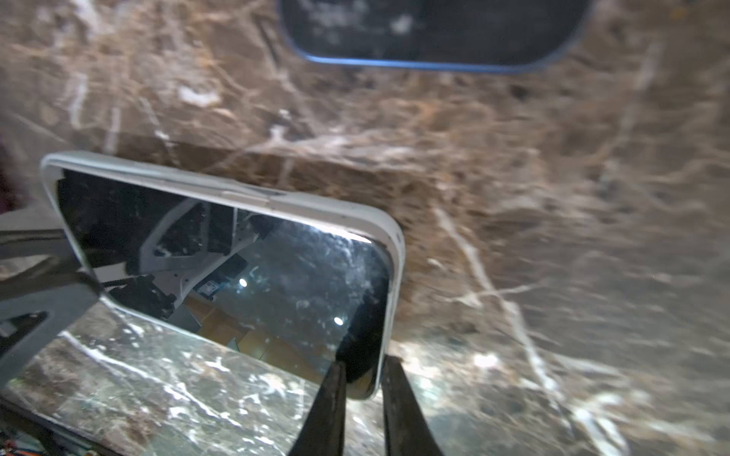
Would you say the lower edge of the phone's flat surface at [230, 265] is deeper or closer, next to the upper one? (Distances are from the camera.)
Deeper
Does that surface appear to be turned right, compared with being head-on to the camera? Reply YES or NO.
NO
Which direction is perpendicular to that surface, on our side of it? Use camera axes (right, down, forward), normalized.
(-0.24, 0.38, -0.89)
